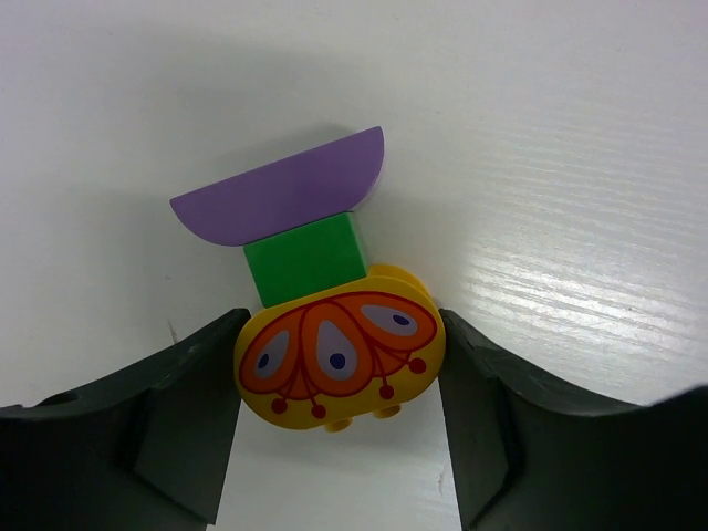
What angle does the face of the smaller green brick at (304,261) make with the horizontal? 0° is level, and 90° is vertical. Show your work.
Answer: Normal (right, down, forward): (0.01, 0.16, -0.99)
Up: (-0.09, 0.09, -0.99)
Result: 7°
